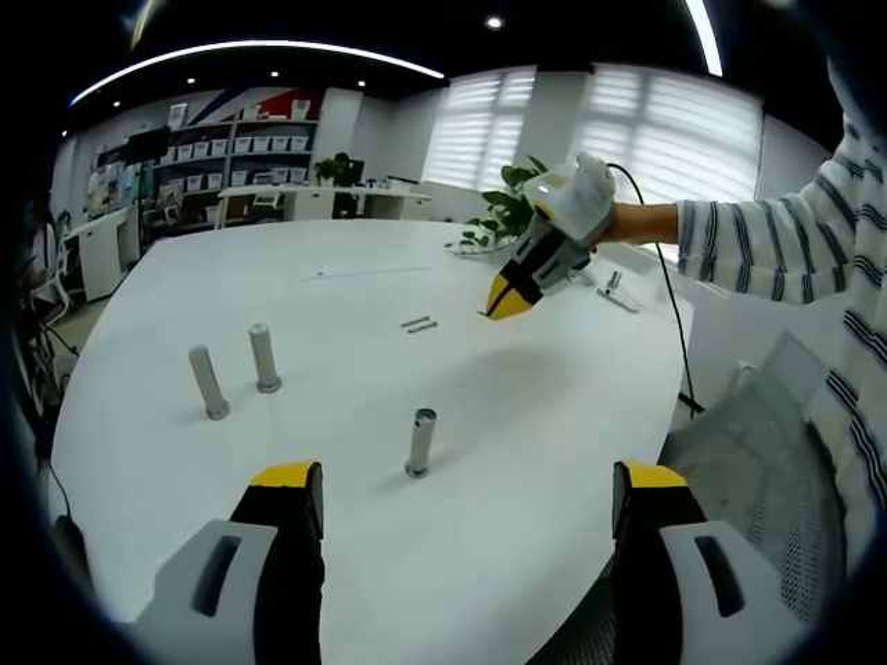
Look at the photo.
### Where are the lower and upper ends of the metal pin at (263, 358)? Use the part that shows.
(271, 393) and (258, 324)

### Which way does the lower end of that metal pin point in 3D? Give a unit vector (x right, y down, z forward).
(-0.17, 0.87, 0.47)

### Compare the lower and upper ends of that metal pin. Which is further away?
lower

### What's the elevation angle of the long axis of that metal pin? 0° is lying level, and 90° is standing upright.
89 degrees

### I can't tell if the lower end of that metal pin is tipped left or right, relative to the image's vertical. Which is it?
right

